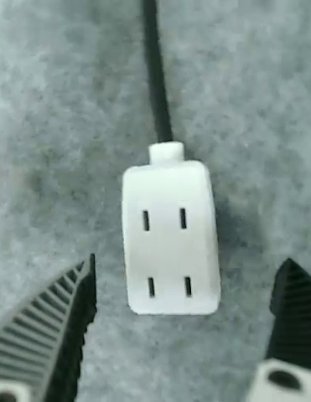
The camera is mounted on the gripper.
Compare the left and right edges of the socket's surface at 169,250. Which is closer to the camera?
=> The right edge
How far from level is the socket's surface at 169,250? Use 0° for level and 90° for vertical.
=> 4°
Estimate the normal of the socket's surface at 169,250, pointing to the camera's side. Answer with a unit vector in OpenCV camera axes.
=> (-0.23, 0.07, -0.97)
